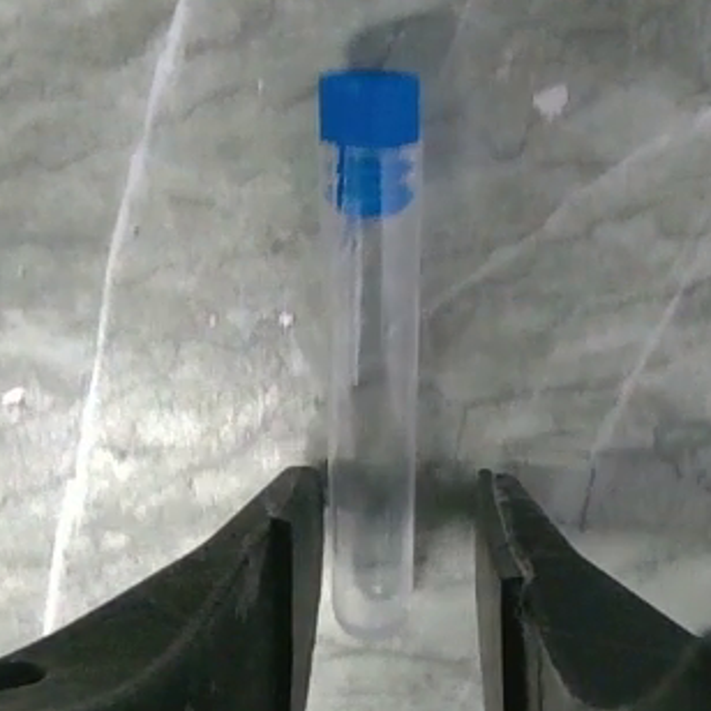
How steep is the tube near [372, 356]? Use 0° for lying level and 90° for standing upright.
3°.

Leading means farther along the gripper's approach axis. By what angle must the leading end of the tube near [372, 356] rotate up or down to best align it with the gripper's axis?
Turn it 66° down.

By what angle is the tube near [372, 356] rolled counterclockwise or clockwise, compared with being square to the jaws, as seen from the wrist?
3° clockwise.

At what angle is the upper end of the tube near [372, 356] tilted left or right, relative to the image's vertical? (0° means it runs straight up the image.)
1° right.

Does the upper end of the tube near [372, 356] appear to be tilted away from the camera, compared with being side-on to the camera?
No.

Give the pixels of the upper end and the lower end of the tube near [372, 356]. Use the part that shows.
[375, 72] and [370, 638]

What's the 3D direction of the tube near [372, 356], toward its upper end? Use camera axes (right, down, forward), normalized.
x=0.00, y=-0.91, z=-0.42

